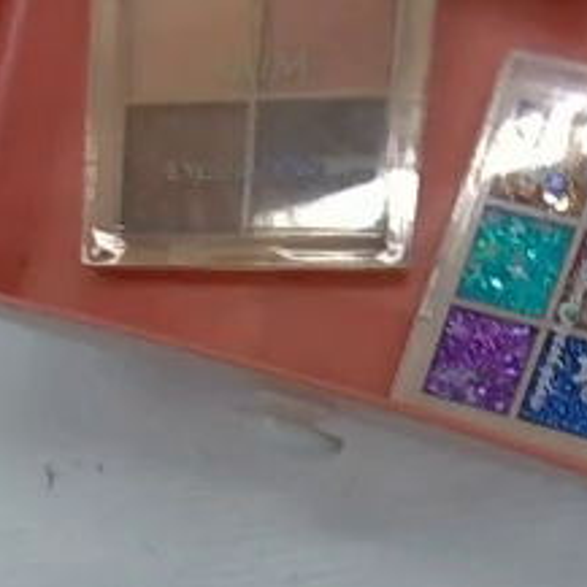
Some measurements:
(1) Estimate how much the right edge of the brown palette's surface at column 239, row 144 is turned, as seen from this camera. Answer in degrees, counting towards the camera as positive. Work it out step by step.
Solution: Normal (right, down, forward): [-0.07, -0.17, -0.98]
Result: 7
